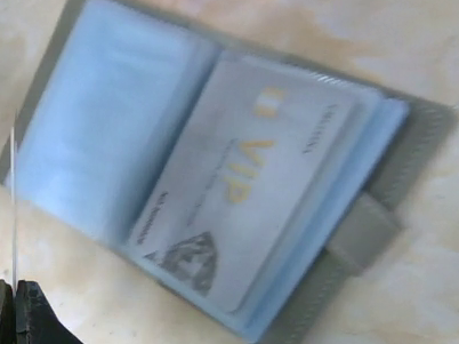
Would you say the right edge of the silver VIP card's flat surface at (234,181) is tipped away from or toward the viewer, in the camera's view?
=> toward
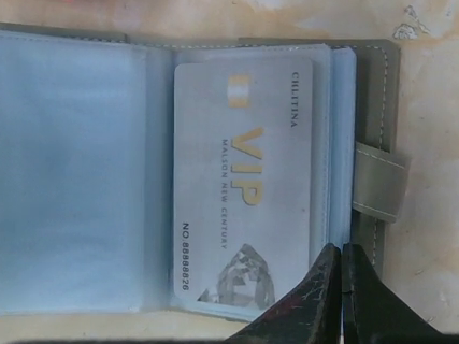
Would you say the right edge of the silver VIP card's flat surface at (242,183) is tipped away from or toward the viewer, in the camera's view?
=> toward
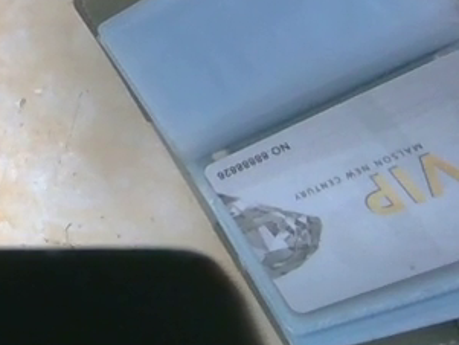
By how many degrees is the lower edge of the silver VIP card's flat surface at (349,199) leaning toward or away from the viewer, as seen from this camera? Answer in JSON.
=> {"direction": "toward", "degrees": 6}
